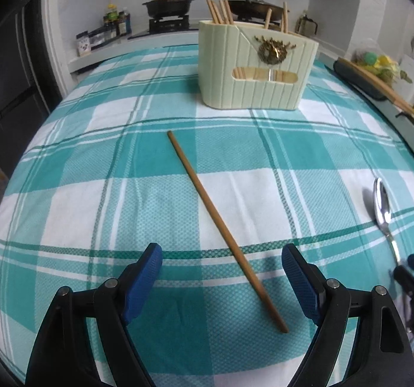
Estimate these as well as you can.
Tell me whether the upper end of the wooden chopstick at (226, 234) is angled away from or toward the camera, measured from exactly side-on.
Away from the camera.
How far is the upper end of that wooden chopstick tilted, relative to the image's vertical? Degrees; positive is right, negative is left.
-30
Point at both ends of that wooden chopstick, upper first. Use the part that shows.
(168, 131) and (286, 333)
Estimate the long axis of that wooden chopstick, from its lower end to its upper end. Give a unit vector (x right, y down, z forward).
(-0.44, -0.75, 0.49)
